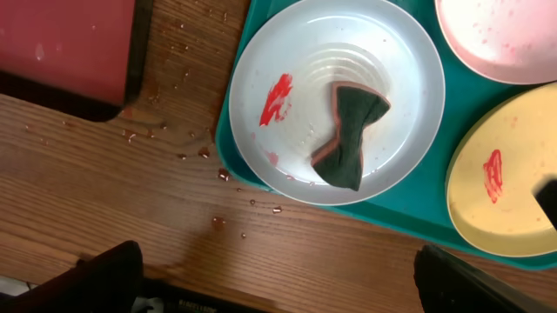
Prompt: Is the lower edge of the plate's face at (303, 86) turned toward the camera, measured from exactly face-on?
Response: No

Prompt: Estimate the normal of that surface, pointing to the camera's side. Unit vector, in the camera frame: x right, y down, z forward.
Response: (-0.02, 0.37, -0.93)

